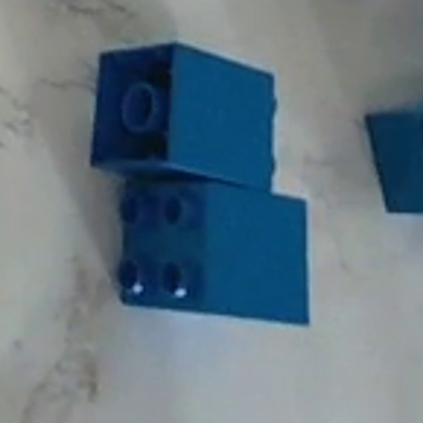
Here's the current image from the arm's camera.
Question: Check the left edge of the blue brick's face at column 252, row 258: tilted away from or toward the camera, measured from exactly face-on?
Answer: Toward

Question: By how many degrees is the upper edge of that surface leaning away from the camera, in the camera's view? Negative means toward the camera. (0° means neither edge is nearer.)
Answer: 1

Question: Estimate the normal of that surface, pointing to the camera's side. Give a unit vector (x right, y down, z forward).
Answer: [0.71, -0.03, -0.71]

